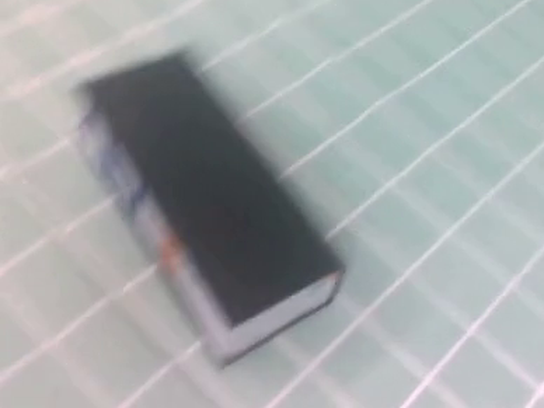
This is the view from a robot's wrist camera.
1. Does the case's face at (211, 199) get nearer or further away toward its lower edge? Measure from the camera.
Nearer
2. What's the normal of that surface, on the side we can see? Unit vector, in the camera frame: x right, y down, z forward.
[0.09, -0.56, -0.82]
